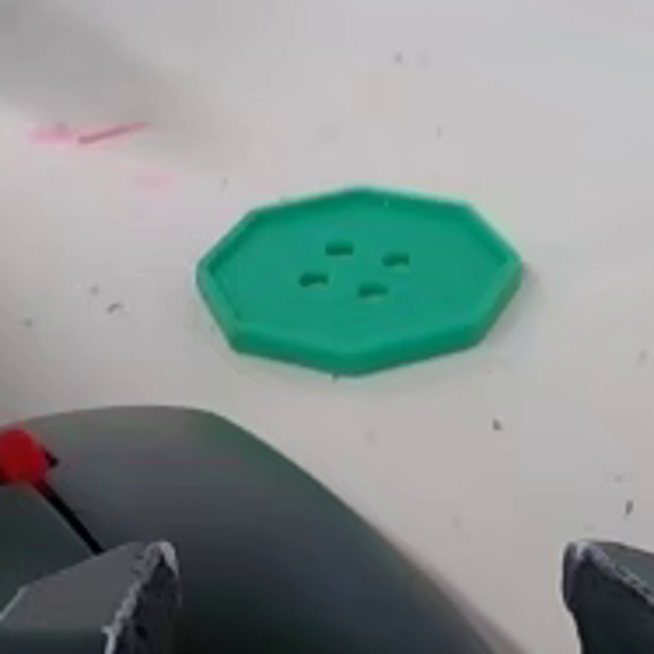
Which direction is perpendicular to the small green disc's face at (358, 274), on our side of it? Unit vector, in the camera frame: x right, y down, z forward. [-0.07, -0.81, -0.58]
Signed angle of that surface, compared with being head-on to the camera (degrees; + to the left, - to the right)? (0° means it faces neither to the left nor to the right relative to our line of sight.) 6
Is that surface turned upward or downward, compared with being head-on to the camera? up
